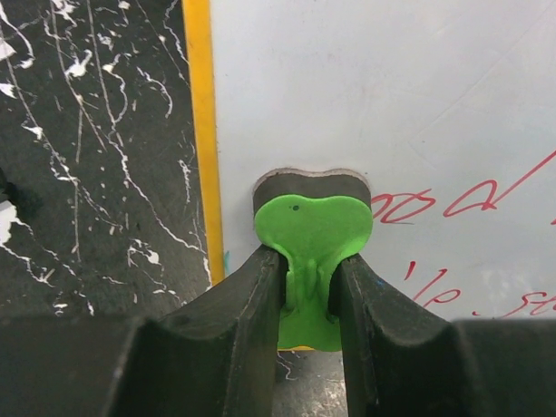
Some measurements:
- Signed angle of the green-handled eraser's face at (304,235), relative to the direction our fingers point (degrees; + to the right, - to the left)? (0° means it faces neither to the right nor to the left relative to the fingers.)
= -1
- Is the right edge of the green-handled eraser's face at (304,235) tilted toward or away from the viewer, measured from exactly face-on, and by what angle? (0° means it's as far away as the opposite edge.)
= 3 deg toward.
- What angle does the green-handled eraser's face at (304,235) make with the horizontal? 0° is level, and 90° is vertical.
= 49 deg.
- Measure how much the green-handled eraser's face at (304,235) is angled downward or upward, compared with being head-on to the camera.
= 37 deg down.
